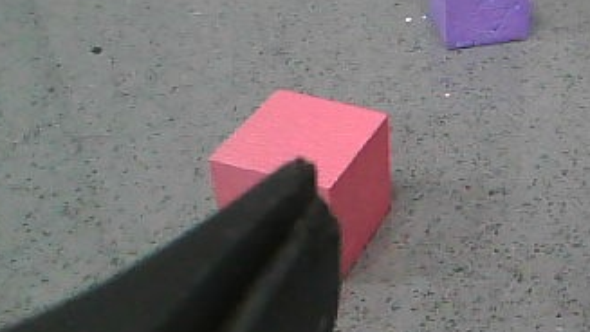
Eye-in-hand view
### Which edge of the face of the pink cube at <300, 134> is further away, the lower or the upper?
Upper

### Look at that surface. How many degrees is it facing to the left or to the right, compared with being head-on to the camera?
Left by 9 degrees

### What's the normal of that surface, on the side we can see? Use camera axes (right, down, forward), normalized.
(-0.10, -0.78, -0.62)

